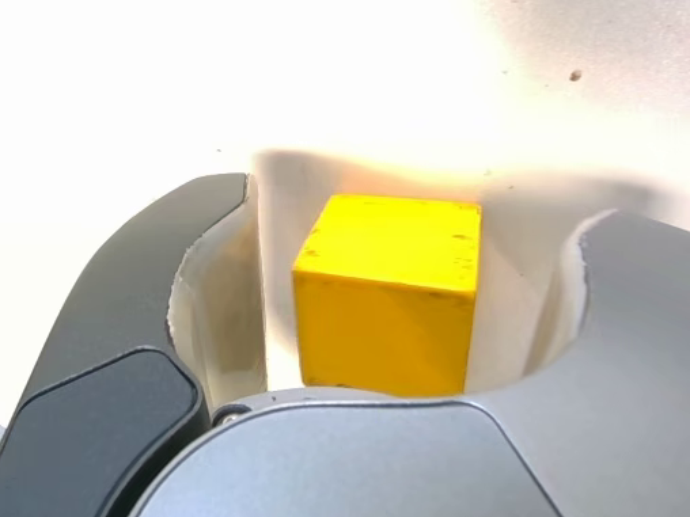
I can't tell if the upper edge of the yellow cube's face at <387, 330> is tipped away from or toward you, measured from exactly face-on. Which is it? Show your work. Normal (right, down, forward): (-0.21, 0.50, -0.84)
Result: Toward.
